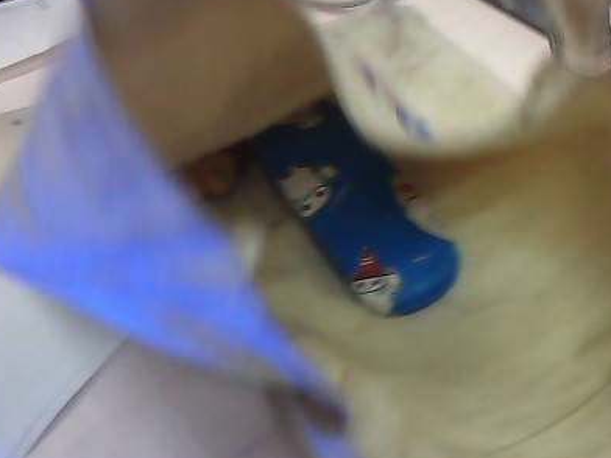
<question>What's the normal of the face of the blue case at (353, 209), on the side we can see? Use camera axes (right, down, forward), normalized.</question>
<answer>(-0.09, -0.54, -0.84)</answer>
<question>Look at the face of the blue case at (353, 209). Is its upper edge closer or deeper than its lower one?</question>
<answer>deeper</answer>
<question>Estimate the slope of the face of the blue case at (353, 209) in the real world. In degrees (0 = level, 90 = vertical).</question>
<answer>10 degrees</answer>
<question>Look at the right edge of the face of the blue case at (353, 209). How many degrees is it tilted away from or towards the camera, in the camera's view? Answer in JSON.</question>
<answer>{"direction": "towards", "degrees": 3}</answer>
